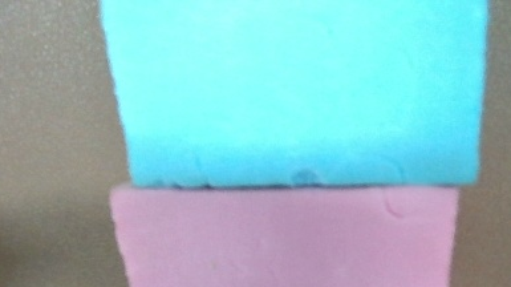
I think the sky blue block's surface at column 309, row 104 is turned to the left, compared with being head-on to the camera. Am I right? Yes.
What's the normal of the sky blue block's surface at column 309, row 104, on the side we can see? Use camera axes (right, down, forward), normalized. [-0.27, 0.09, -0.96]
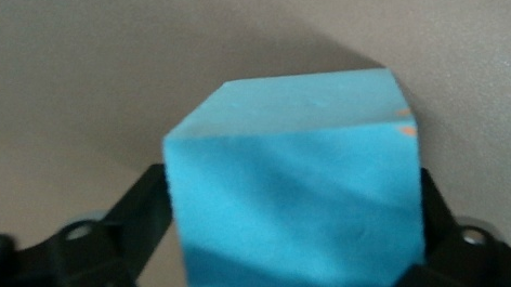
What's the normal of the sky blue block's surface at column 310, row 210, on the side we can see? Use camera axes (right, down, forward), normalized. [-0.16, 0.36, -0.92]
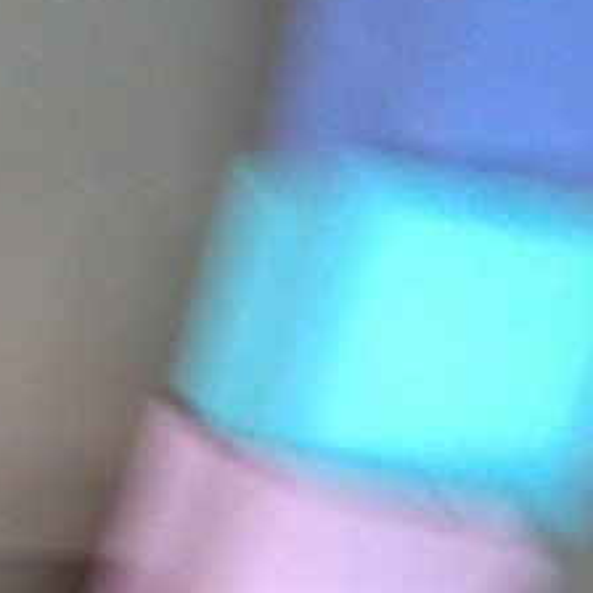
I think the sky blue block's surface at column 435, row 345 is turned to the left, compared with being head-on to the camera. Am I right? No.
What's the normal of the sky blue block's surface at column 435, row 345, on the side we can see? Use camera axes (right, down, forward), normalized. [0.31, 0.13, -0.94]
